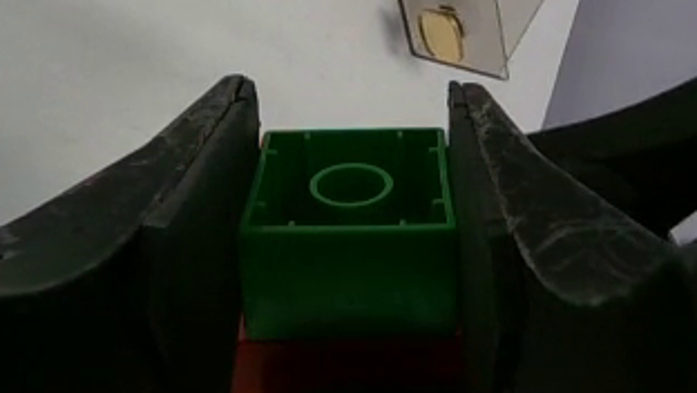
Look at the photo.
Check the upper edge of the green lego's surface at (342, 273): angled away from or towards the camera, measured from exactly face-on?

Towards

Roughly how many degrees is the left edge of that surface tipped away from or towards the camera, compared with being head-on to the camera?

3° away

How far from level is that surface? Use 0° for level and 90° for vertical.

58°

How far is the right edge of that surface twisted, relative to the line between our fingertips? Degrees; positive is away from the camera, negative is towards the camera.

1

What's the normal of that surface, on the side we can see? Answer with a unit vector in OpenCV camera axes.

x=-0.03, y=0.44, z=-0.90

